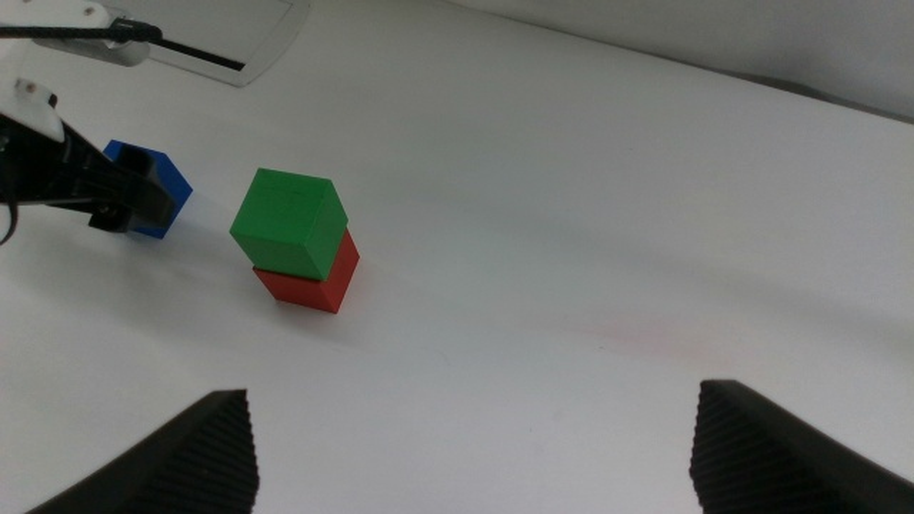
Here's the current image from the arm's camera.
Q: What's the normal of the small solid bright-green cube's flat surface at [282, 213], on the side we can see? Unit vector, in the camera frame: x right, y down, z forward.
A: (-0.05, -0.48, -0.88)
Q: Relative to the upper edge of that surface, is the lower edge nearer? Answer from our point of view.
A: yes
